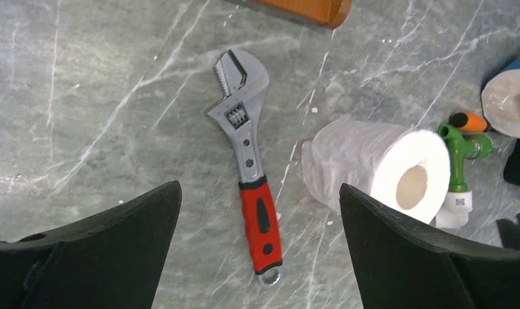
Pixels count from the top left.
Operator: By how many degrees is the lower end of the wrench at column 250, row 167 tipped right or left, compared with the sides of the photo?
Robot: 8 deg right
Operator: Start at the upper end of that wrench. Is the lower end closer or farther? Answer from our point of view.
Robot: farther
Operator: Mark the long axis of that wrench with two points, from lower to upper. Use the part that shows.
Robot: column 268, row 287 and column 233, row 49
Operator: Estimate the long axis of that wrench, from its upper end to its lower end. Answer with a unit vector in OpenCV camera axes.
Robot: [0.13, 0.96, 0.26]
